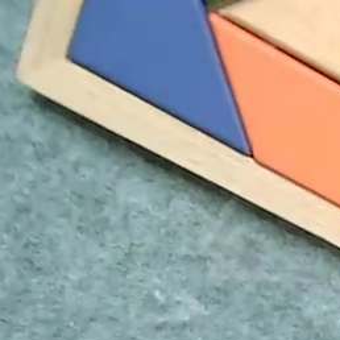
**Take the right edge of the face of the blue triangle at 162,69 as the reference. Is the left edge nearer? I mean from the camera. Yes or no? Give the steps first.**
Normal (right, down, forward): [-0.24, 0.18, -0.95]
Result: No

